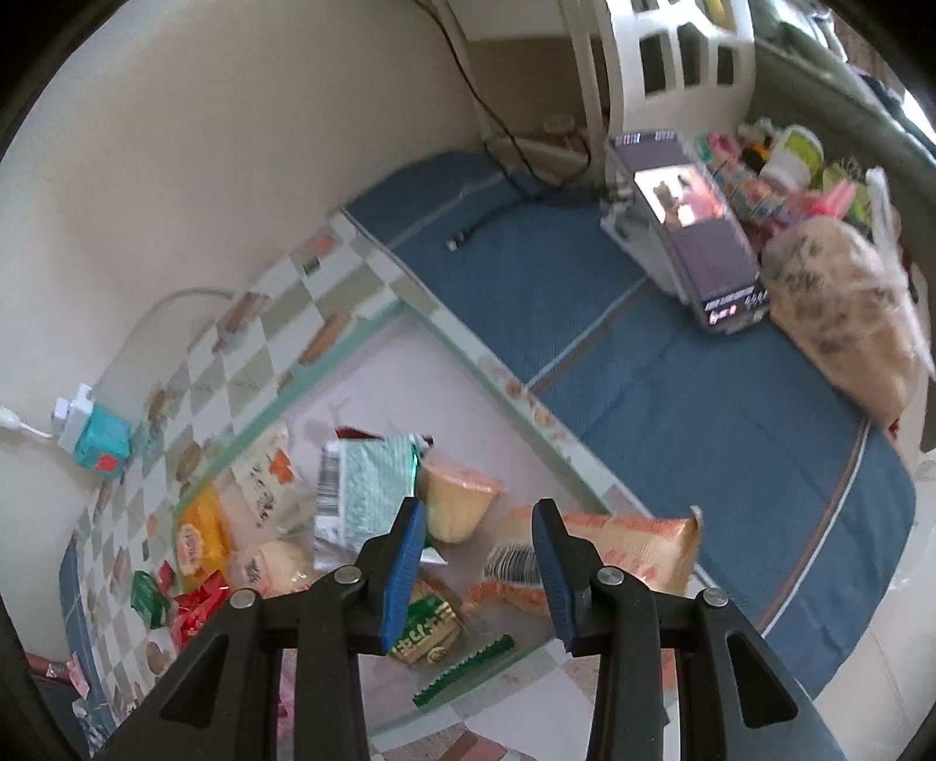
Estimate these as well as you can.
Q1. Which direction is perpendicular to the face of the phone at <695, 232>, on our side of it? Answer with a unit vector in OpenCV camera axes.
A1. [-0.11, -0.04, -0.99]

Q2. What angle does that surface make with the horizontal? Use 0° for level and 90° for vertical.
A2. 29 deg

